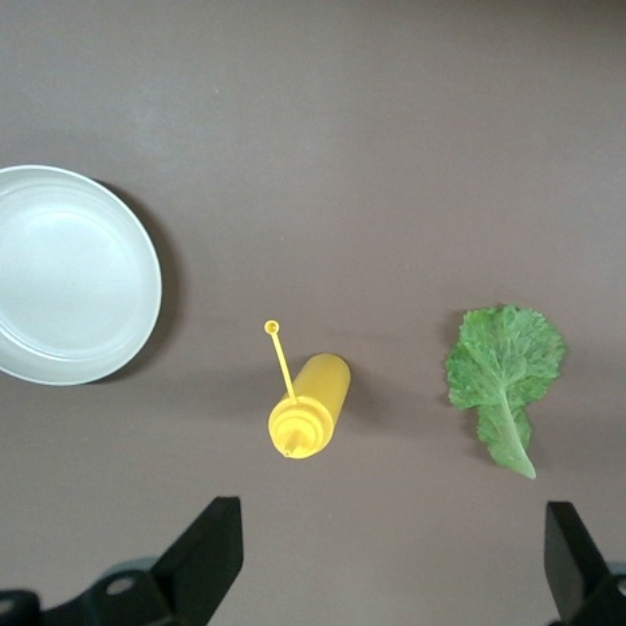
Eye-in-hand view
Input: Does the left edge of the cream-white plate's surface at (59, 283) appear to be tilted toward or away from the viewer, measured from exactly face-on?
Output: Away.
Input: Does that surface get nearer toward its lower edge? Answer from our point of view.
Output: No.
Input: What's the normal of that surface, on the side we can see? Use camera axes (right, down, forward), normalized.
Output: x=-0.17, y=0.17, z=-0.97
